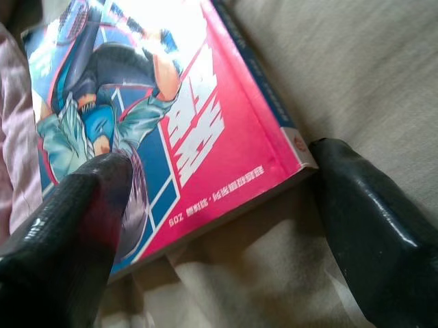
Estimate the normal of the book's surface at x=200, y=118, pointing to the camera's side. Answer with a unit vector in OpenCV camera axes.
(-0.59, -0.12, -0.80)

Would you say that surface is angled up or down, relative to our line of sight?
Up

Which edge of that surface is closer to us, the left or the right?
The right edge

